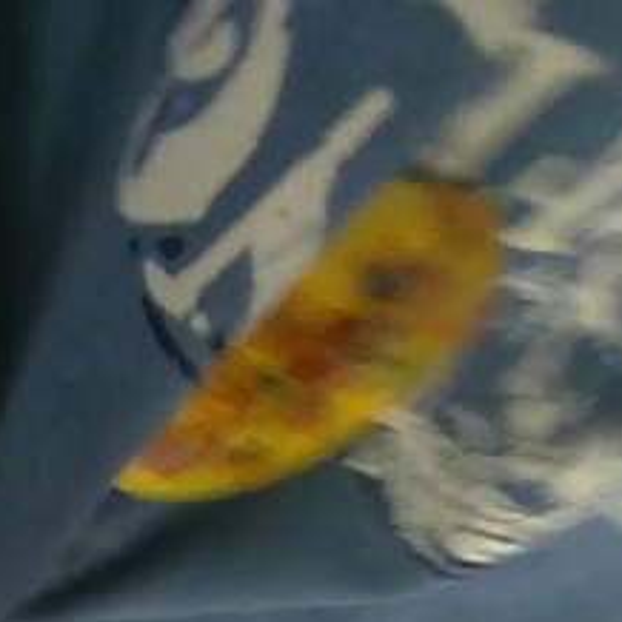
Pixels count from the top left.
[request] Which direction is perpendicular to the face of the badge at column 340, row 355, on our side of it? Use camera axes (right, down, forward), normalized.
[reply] [0.23, 0.68, -0.70]
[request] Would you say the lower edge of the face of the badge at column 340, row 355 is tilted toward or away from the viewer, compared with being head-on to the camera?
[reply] Away
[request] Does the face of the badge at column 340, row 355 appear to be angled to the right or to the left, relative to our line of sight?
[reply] Right
